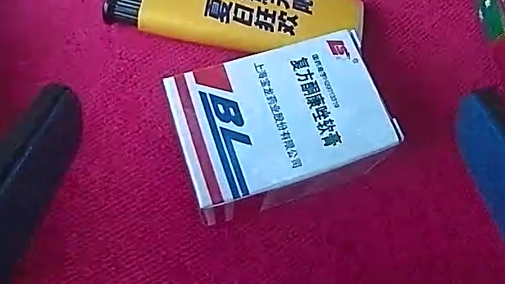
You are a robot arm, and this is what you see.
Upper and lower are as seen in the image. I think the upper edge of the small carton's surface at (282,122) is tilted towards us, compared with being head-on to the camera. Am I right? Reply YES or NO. NO
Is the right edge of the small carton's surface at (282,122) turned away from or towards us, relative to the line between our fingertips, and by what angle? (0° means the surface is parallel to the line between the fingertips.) away by 2°
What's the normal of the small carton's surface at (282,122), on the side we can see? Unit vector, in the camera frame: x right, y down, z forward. (0.02, -0.28, -0.96)
